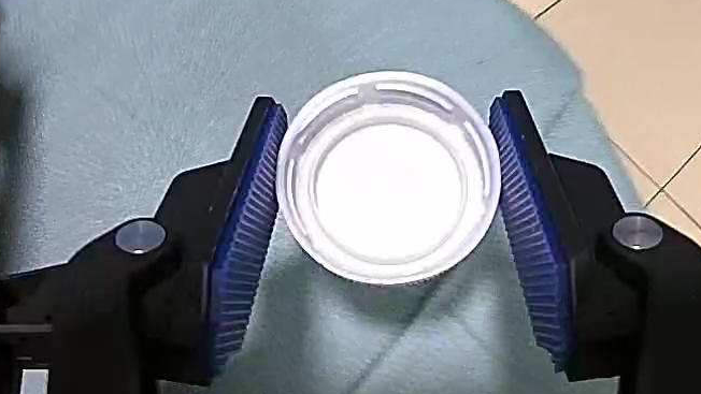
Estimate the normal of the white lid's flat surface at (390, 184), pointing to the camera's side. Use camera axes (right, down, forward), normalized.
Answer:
x=-0.03, y=-0.15, z=-0.99
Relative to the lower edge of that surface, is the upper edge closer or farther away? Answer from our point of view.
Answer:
Farther away
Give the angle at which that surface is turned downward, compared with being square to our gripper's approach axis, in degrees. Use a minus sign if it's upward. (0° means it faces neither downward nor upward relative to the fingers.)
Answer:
-45
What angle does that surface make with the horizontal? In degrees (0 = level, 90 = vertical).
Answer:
12 deg
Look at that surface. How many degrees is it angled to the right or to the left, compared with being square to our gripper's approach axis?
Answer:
Right by 1 deg
